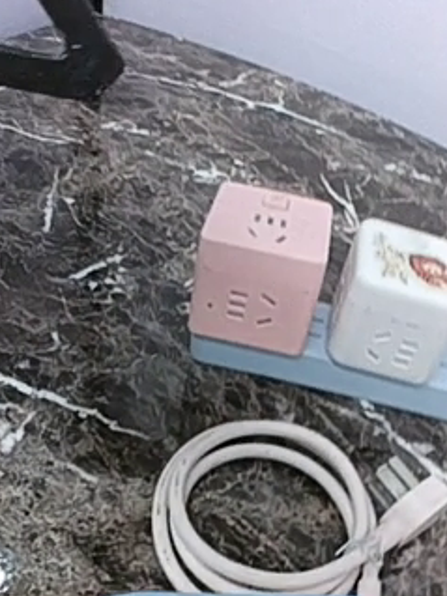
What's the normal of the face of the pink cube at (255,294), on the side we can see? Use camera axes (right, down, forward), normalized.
x=-0.19, y=0.57, z=-0.80
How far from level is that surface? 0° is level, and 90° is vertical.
86°
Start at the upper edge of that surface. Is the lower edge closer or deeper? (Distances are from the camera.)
Deeper
